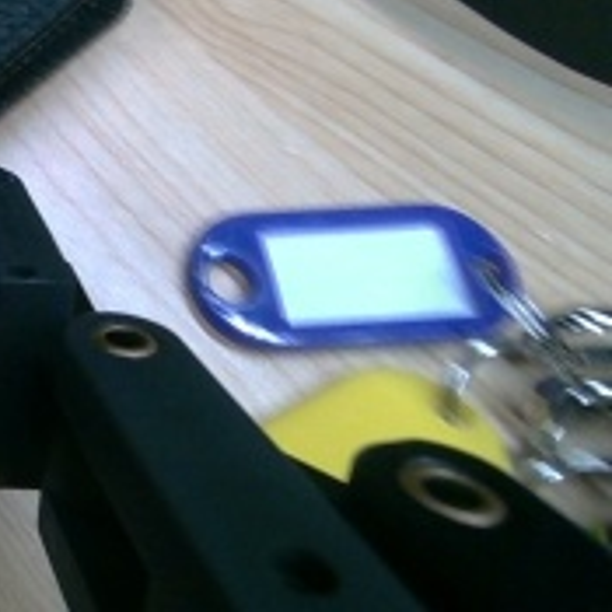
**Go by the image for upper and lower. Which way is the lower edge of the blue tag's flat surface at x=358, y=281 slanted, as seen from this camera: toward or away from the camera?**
toward

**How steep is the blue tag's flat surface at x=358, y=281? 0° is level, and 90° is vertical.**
5 degrees

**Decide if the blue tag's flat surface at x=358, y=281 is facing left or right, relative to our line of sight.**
right

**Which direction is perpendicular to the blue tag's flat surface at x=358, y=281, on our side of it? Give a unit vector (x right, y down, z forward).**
[0.41, -0.33, -0.85]

